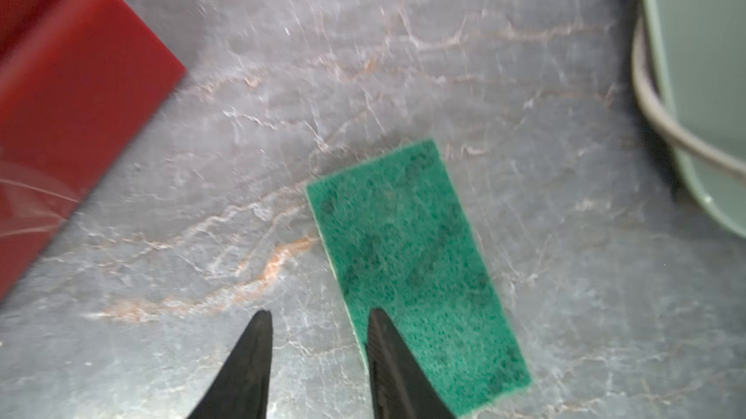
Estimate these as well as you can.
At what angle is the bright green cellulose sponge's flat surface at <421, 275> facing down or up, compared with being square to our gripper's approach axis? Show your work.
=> Normal (right, down, forward): [0.19, 0.01, -0.98]
Fingers: [-0.14, -0.59, 0.80]
Result: 35 deg up
